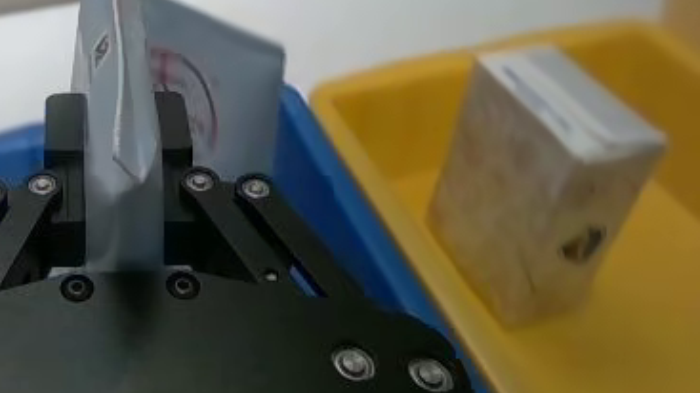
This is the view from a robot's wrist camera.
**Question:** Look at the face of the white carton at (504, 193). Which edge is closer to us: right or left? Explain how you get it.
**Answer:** Normal (right, down, forward): [-0.89, 0.22, -0.40]
Result: Right.

